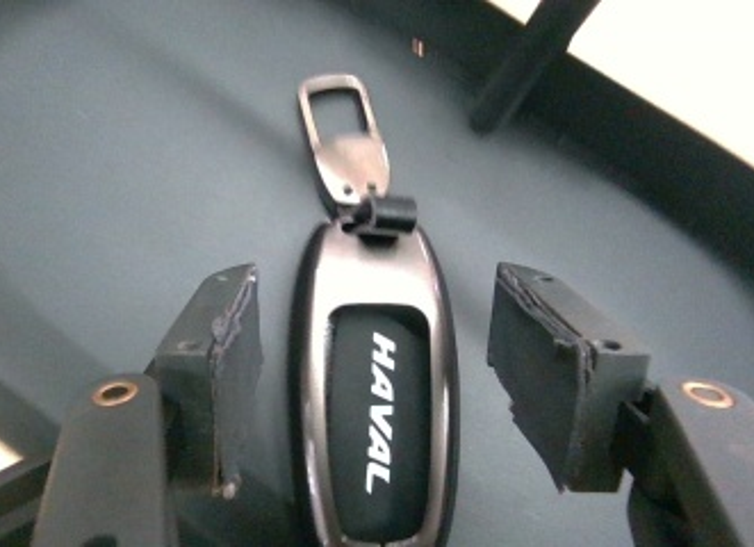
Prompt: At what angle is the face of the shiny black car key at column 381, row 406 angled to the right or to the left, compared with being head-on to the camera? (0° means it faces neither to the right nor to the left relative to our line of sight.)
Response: 8 degrees to the right.

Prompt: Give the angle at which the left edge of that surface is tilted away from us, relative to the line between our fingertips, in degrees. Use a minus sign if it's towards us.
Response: -3

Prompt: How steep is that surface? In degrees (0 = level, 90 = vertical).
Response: 2 degrees.

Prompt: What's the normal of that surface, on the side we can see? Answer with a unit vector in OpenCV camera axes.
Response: (0.14, -0.28, -0.95)

